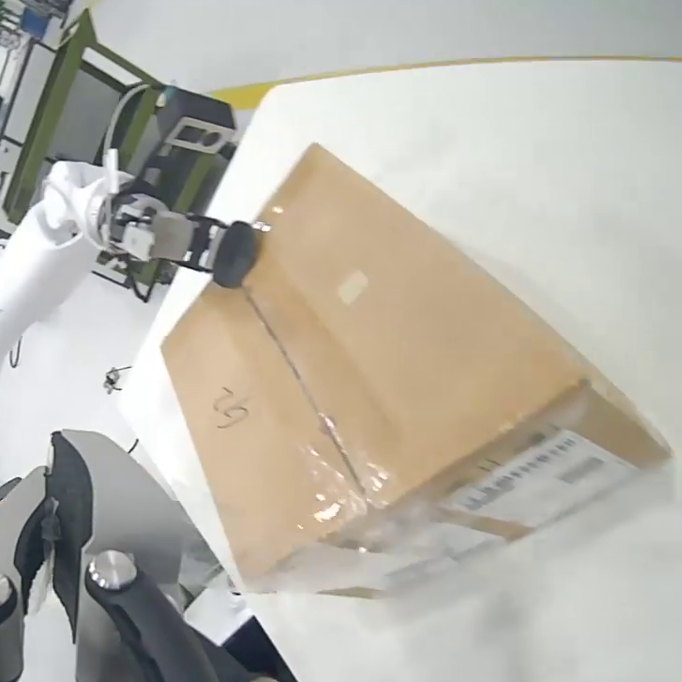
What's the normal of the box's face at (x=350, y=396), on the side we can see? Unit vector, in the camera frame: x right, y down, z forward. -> [-0.60, -0.34, -0.72]
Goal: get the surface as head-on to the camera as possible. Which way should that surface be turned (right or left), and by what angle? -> turn it 37 deg right
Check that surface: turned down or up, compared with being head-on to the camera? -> up
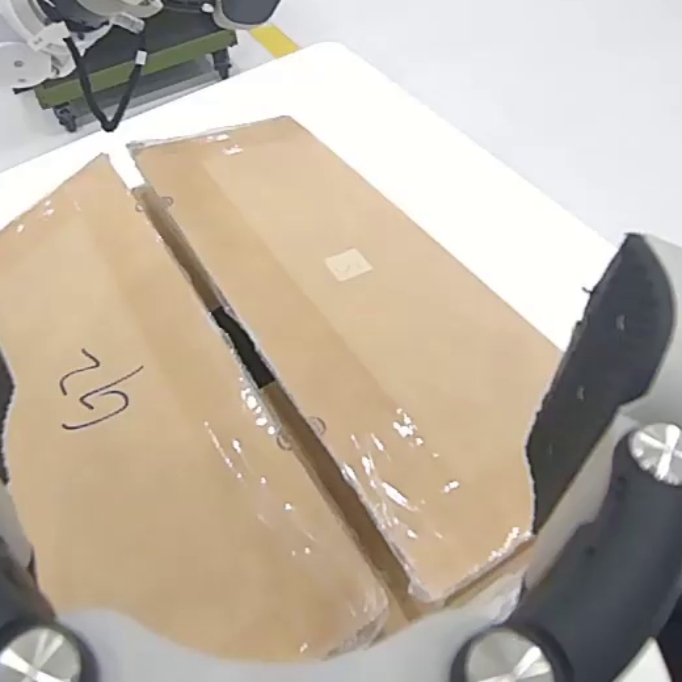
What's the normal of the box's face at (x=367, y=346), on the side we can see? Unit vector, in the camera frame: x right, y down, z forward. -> [-0.02, -0.65, -0.76]
